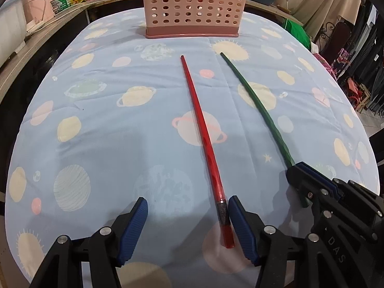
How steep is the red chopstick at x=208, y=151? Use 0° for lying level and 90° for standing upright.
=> 1 deg
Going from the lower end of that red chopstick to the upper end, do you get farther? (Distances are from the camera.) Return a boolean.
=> True
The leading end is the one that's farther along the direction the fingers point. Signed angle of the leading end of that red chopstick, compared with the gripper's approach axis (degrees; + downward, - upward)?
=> -52
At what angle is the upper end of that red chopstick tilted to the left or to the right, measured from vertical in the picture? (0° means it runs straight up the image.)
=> Left by 14 deg
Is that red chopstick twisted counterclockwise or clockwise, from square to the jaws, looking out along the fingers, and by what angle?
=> CCW by 13 deg
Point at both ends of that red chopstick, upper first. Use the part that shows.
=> x=181, y=55 and x=229, y=248
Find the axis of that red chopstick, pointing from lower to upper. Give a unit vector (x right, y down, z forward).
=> (-0.18, -0.88, 0.45)
